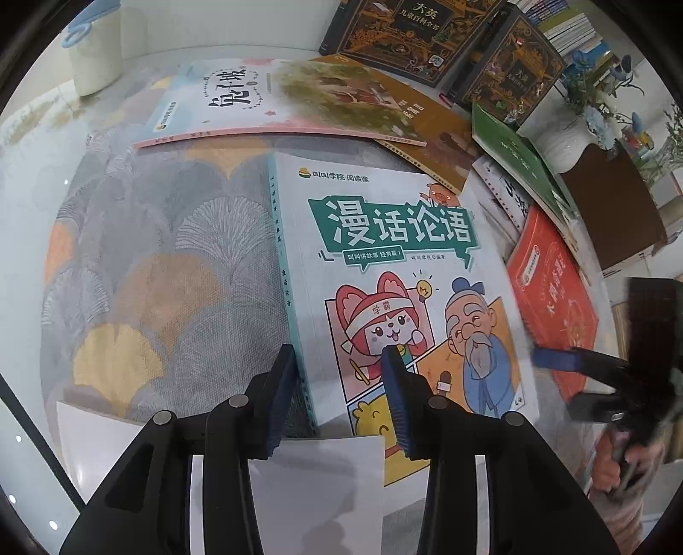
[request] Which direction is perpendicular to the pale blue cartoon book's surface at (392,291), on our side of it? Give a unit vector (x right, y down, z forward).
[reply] (0.30, -0.35, -0.89)
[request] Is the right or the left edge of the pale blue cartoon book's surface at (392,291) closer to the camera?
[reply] Left
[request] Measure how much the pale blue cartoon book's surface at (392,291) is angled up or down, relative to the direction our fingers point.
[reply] Up by 35°
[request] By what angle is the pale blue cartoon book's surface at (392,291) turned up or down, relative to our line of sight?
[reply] Up by 20°
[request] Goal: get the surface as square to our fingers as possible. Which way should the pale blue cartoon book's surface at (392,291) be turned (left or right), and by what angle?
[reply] Turn it left by 19°
